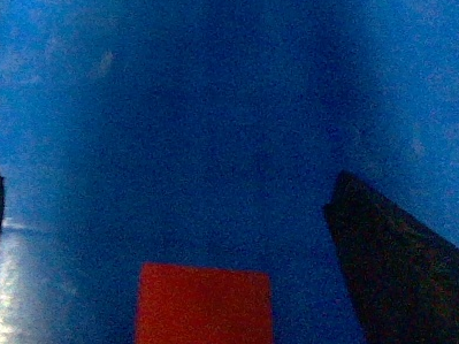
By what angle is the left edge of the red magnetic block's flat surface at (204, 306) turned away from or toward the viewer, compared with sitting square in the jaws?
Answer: 9° away from the viewer.
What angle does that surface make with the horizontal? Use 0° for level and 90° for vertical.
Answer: 4°.
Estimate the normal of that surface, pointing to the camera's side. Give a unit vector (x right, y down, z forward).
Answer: (0.03, -0.39, -0.92)
